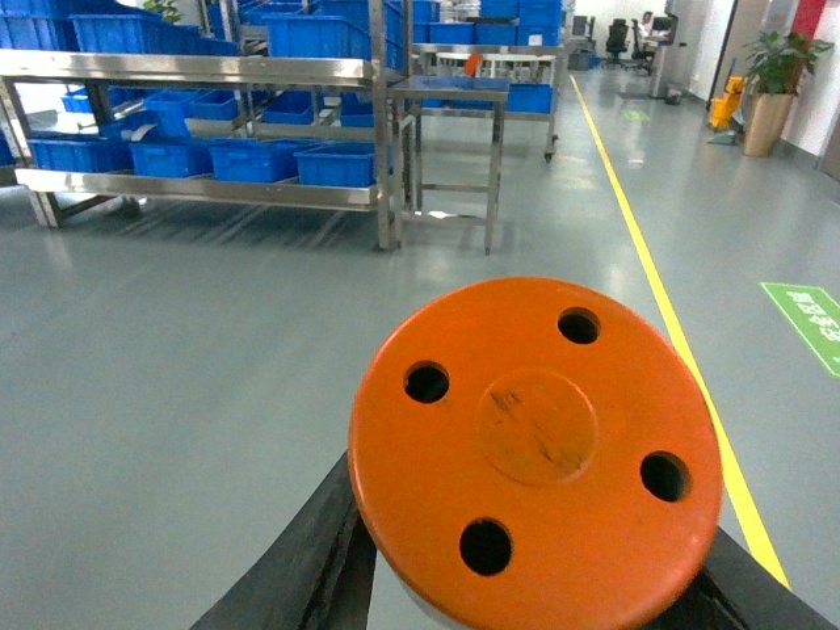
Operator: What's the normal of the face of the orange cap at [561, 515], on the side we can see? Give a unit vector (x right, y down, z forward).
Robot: (-0.05, -0.24, -0.97)
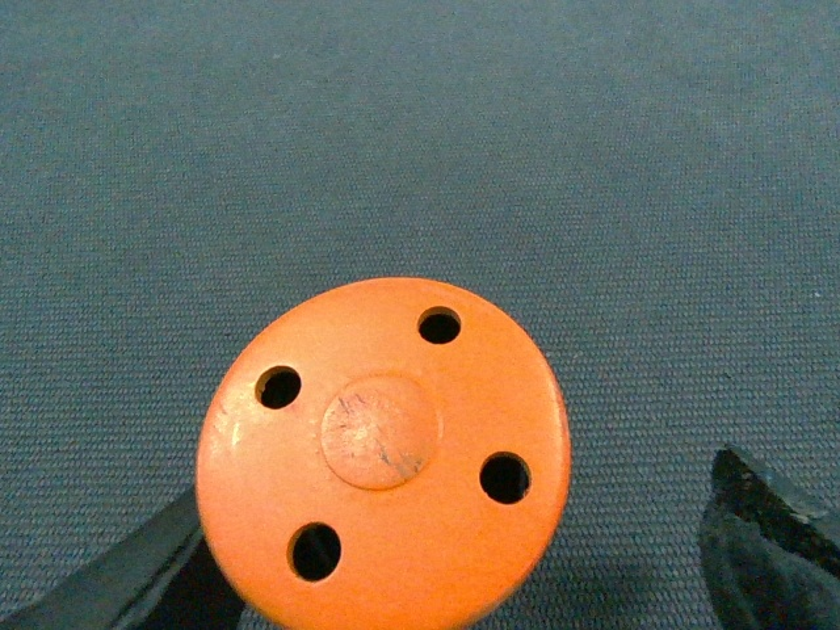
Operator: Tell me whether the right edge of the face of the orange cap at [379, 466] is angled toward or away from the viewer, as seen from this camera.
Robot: Toward
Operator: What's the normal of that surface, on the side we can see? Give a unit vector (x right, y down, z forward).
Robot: (-0.08, -0.39, -0.92)
